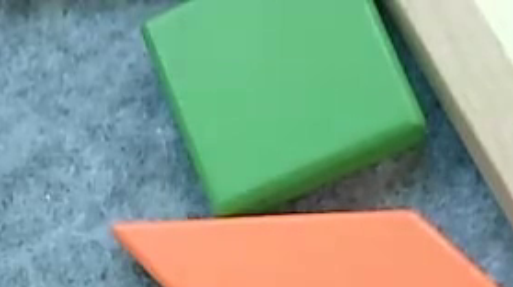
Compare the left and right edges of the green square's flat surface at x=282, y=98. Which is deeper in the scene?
The left edge.

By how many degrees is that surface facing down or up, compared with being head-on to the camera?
23° up.

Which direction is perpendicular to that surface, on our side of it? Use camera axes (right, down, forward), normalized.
x=-0.22, y=-0.34, z=-0.91

